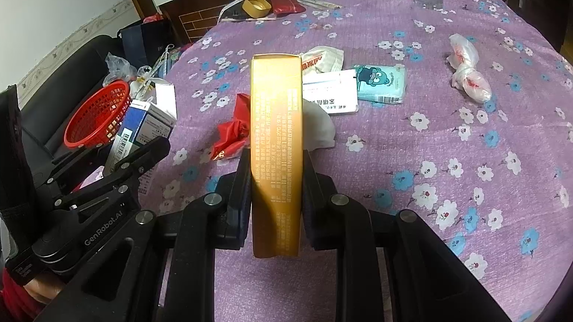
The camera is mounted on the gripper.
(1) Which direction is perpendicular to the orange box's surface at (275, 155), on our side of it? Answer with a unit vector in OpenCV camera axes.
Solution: (0.00, 0.14, -0.99)
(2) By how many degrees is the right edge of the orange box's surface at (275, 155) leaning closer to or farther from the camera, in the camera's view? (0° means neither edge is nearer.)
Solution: 3 deg closer
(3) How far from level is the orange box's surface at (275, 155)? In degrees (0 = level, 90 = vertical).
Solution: 44 deg
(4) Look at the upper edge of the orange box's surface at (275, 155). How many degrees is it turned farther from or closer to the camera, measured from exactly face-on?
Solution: 7 deg closer
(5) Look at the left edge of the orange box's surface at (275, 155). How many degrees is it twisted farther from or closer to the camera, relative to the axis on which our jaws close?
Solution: 4 deg farther
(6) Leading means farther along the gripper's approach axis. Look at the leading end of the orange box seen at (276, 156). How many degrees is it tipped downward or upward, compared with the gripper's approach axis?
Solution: 67 deg up
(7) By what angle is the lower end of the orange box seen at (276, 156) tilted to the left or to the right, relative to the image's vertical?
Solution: 1 deg right
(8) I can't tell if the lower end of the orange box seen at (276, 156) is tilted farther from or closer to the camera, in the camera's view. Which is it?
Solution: Farther
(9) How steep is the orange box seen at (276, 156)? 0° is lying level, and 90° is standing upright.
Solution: 41 deg
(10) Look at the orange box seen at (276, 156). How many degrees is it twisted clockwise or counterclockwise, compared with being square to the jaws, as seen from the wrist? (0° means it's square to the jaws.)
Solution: 1 deg CCW
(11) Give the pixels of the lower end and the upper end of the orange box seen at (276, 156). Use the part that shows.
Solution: (277, 258) and (275, 54)
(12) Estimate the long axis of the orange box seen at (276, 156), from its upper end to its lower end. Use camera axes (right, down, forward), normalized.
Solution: (0.01, 0.99, 0.14)
